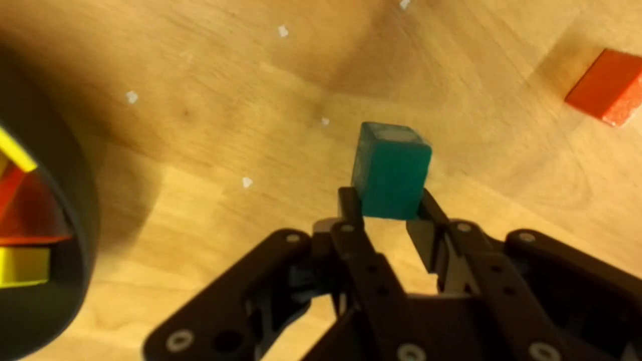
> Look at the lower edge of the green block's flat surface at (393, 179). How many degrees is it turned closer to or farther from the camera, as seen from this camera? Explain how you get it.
Normal (right, down, forward): x=0.04, y=0.32, z=-0.95
Result: Farther by 19°
